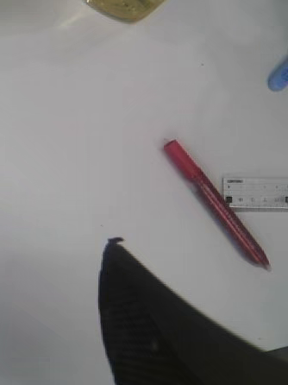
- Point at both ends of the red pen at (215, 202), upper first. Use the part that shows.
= (168, 142) and (267, 269)
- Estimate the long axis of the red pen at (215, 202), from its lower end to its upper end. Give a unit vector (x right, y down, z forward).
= (-0.58, -0.77, -0.27)
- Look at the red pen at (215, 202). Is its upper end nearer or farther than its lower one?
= Nearer
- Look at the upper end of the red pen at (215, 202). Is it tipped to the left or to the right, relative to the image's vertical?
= Left
